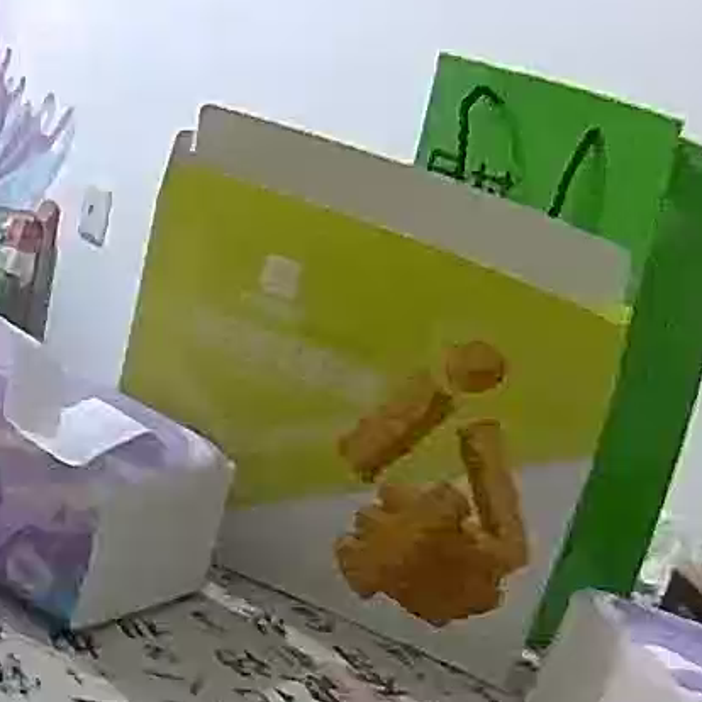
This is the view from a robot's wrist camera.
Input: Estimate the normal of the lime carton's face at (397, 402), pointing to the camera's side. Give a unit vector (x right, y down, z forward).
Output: (-0.06, 0.14, -0.99)
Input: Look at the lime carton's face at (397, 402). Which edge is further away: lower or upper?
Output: the lower edge
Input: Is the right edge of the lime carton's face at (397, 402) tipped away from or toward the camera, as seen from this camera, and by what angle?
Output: 2° toward the camera
